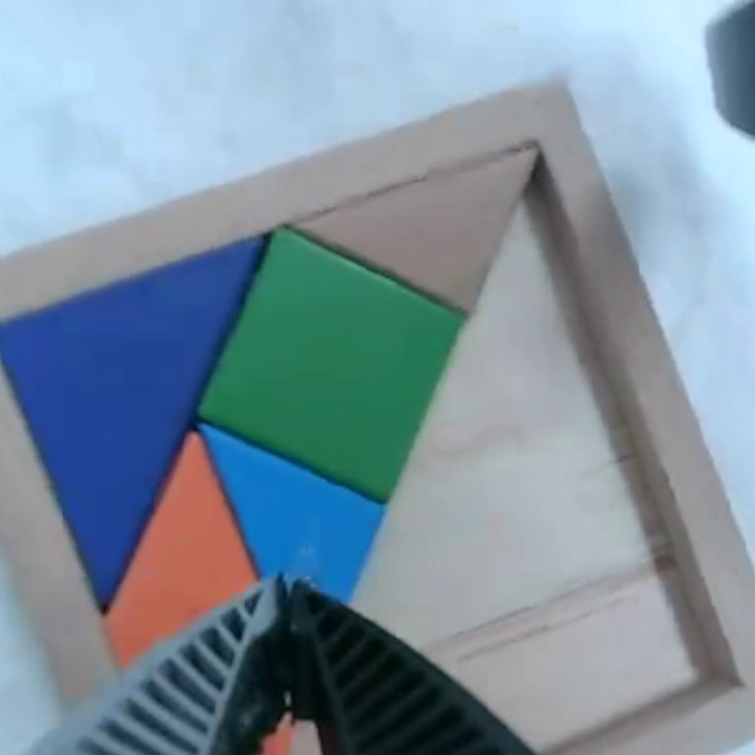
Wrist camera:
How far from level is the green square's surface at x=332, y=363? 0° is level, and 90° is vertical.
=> 2°.
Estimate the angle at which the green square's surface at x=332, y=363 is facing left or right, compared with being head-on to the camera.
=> Right by 6°.
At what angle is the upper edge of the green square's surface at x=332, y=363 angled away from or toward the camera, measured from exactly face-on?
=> Away from the camera by 10°.
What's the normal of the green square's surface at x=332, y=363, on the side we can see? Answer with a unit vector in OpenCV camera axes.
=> [0.16, -0.16, -0.97]
